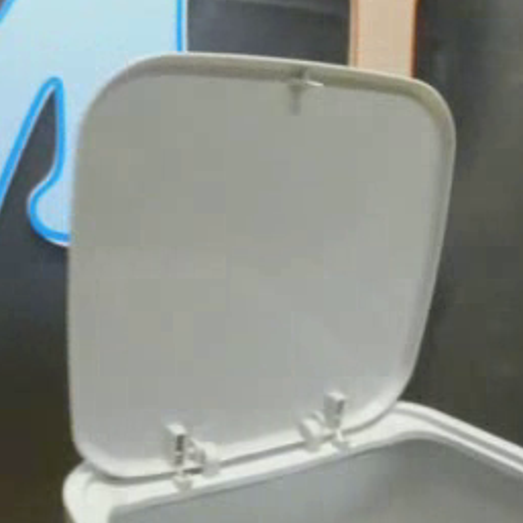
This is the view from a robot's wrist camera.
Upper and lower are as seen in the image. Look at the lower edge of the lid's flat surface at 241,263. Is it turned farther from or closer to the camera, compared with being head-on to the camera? farther from the camera
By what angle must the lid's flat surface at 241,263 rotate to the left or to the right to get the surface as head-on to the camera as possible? turn it to the left by 33 deg
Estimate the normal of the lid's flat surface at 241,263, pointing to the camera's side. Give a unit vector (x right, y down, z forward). [0.55, 0.24, -0.80]
